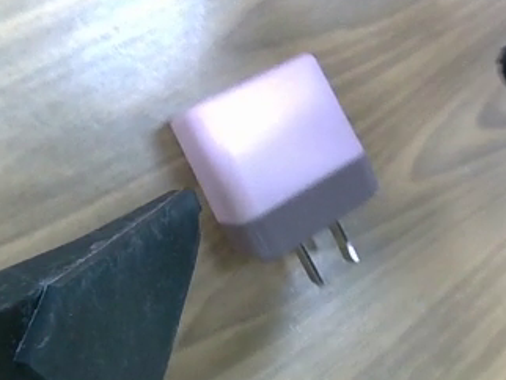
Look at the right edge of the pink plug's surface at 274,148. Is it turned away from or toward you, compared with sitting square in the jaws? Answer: away
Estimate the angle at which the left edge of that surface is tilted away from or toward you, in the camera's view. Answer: 19° toward
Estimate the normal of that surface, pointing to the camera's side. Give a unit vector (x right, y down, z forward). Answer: (0.29, 0.03, -0.96)
